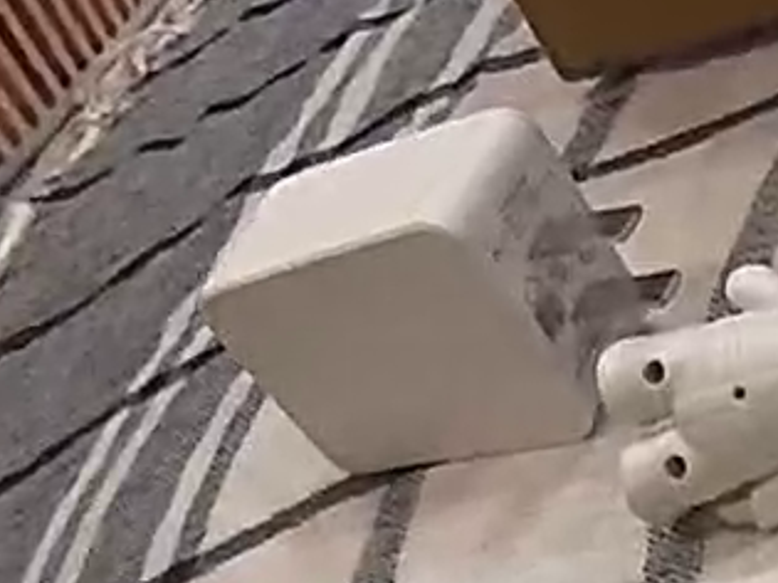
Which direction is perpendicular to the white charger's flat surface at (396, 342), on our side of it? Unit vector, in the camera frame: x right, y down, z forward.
x=-0.41, y=0.71, z=-0.58

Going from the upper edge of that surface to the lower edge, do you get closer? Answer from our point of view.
No

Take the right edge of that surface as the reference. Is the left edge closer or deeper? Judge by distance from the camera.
Deeper

